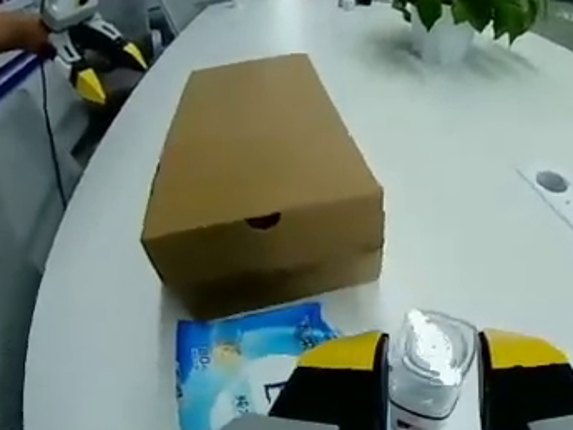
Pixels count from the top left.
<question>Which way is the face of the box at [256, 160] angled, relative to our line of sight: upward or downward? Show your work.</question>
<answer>Normal (right, down, forward): (-0.15, -0.73, -0.67)
Result: Up.</answer>
